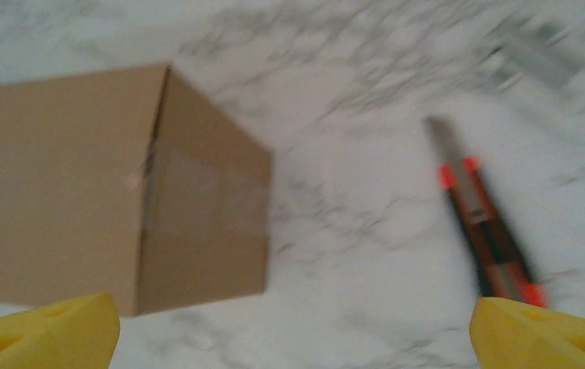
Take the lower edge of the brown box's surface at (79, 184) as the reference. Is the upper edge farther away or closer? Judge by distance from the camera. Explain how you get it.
Normal (right, down, forward): [-0.29, -0.23, -0.93]
Result: Farther away.

